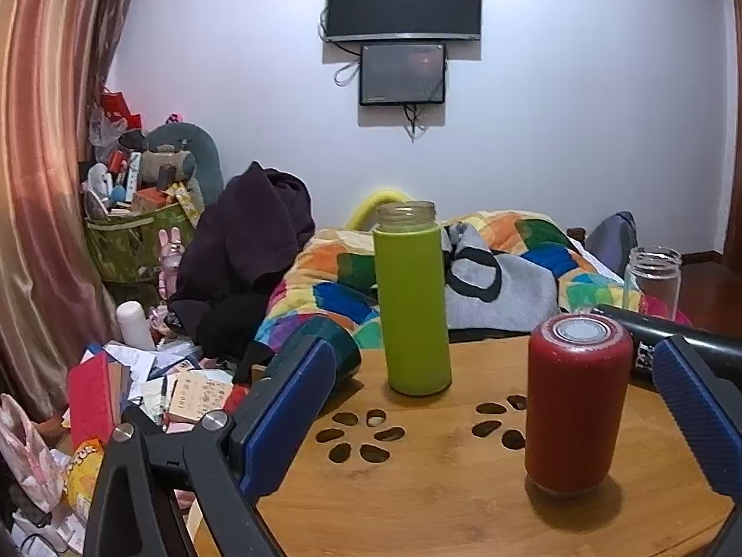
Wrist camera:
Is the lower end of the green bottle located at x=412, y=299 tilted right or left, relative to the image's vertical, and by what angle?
Right by 4 deg
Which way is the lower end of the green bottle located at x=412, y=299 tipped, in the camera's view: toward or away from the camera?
Away from the camera
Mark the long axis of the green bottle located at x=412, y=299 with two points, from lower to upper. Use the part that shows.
x=421, y=397 and x=407, y=200
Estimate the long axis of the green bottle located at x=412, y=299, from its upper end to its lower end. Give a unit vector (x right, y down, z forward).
(0.08, 0.95, 0.30)
